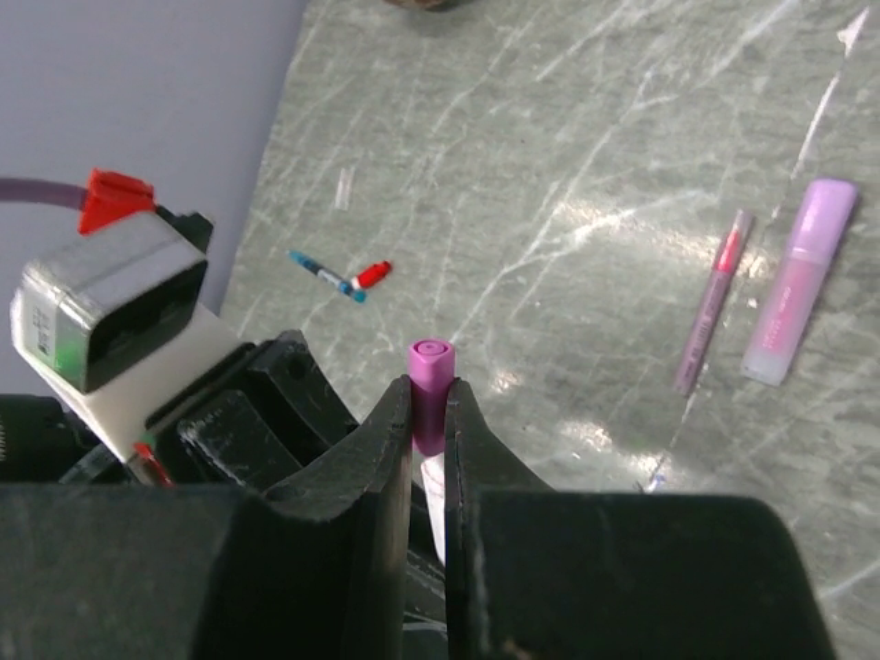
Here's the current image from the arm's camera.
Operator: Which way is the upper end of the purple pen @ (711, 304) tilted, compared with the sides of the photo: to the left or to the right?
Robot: right
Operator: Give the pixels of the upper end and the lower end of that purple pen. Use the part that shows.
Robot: (743, 210) and (680, 394)
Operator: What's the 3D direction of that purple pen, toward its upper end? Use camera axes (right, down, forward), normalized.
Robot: x=0.28, y=-0.95, z=-0.12
